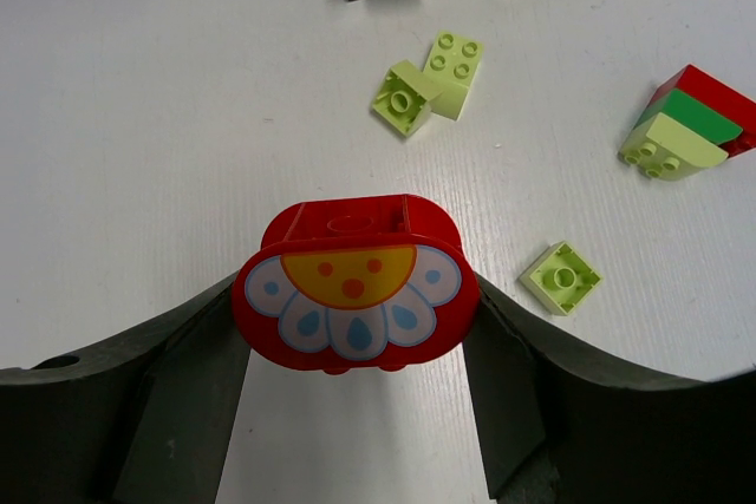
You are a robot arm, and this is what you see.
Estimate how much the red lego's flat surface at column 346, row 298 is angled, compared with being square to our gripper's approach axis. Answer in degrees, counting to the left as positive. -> 1
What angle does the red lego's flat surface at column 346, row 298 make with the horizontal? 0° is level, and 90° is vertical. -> 24 degrees
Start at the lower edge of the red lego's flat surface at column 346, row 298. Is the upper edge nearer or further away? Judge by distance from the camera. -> Nearer
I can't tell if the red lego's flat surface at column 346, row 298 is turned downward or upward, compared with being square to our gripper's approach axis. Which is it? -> Up
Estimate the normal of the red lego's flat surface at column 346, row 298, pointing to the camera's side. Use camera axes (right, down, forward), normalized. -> [-0.02, 0.29, -0.96]
